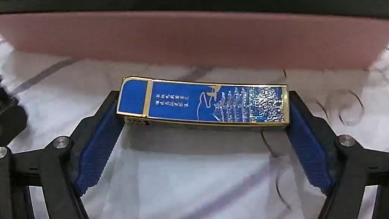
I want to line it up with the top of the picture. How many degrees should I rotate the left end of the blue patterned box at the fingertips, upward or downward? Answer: Turn it down by 4 degrees.
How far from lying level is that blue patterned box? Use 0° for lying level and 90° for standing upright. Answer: 6 degrees.
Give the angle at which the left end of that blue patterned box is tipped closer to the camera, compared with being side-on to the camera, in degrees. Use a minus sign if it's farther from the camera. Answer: 0
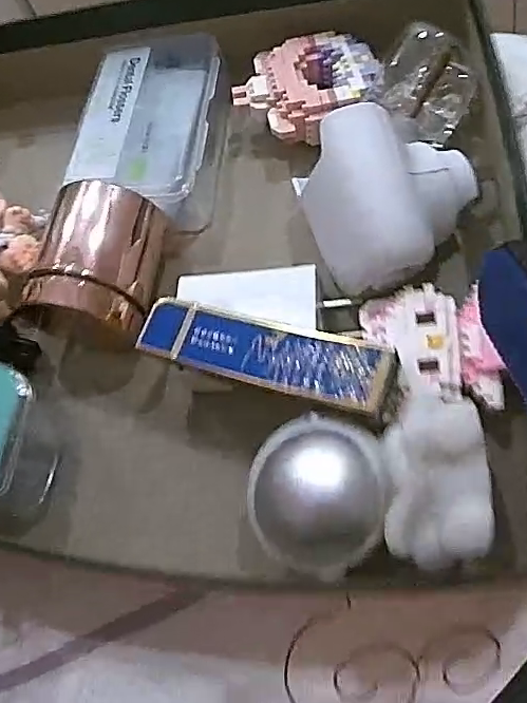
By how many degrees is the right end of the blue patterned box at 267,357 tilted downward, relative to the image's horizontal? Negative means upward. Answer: 14
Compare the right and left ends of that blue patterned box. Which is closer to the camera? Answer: Right.
